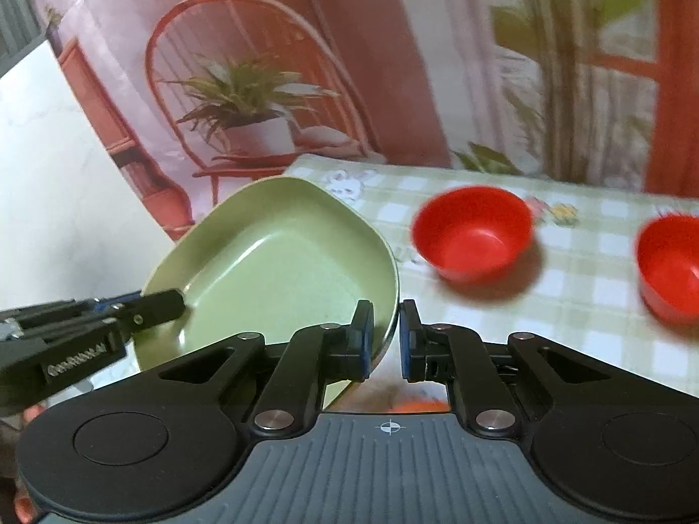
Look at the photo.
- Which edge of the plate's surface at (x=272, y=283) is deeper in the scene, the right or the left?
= left
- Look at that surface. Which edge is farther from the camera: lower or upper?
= upper
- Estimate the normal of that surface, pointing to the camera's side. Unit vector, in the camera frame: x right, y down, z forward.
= (-0.38, -0.45, -0.81)
